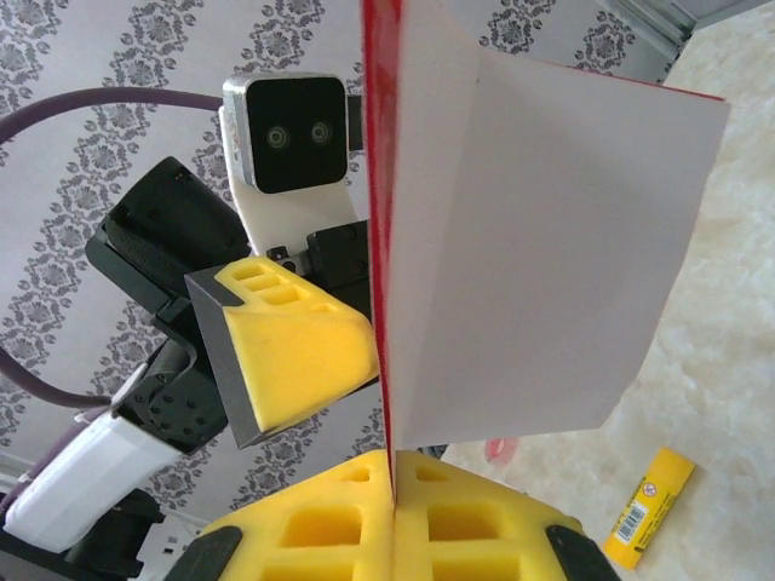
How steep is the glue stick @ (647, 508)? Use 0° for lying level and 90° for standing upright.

0 deg

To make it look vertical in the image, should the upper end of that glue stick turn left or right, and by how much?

turn it 30 deg left

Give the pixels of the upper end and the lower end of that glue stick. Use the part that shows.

(678, 454) and (615, 562)

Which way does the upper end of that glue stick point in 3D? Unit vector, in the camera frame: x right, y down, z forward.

x=0.47, y=-0.88, z=-0.04

